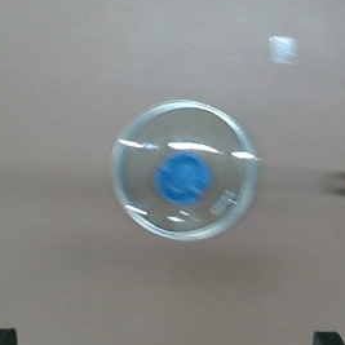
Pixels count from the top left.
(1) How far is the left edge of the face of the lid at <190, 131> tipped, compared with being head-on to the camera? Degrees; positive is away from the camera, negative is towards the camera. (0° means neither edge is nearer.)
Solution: 1
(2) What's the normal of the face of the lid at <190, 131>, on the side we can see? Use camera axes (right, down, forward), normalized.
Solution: (-0.04, 0.16, -0.99)
